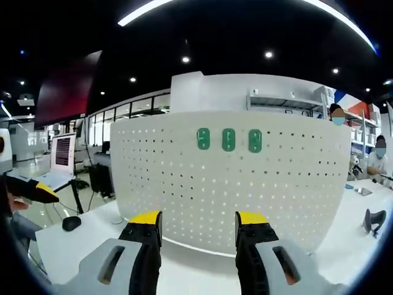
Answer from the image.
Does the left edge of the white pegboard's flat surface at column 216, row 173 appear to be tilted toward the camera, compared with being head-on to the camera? No
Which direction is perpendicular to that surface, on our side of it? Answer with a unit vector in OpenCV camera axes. x=-0.36, y=0.06, z=-0.93
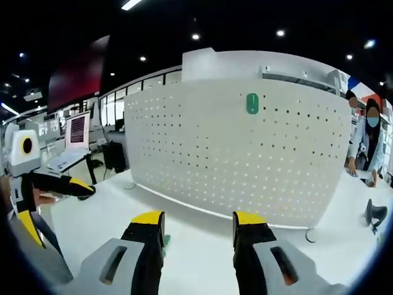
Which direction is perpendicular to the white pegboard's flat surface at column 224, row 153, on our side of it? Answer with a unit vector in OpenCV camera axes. x=-0.45, y=0.23, z=-0.86
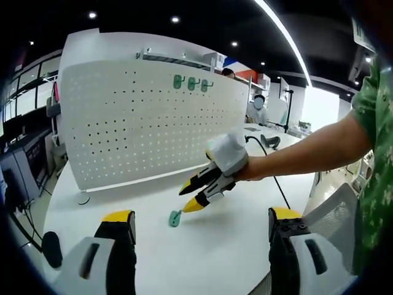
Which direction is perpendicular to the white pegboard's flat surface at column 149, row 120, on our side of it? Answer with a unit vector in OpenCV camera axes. x=0.56, y=0.34, z=-0.75
